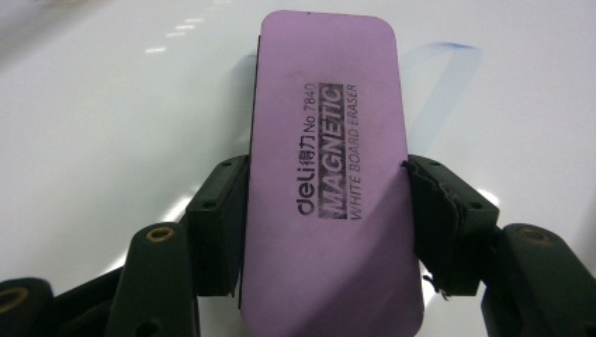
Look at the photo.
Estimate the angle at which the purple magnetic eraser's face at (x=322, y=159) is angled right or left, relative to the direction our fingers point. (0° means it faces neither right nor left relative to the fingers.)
right by 4°
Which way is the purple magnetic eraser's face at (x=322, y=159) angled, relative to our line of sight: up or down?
up
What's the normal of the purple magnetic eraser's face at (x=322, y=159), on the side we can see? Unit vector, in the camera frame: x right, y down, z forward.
(0.05, -0.31, -0.95)
